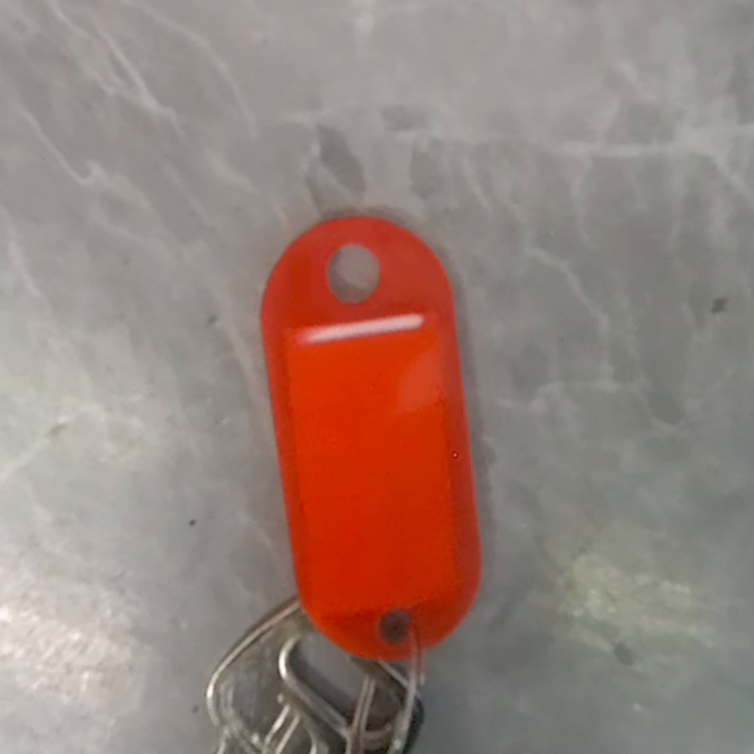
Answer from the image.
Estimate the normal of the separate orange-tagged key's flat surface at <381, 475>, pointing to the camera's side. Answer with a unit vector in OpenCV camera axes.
(0.06, 0.16, -0.99)
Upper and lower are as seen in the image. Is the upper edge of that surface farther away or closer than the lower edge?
closer
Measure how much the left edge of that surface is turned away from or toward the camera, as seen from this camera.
4° toward the camera
